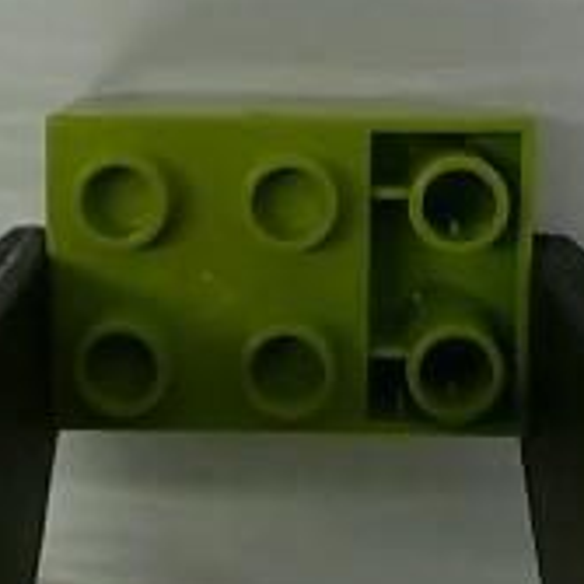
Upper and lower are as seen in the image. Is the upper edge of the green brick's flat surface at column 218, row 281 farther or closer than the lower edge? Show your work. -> Normal (right, down, forward): x=-0.06, y=0.21, z=-0.98
Result: Closer.
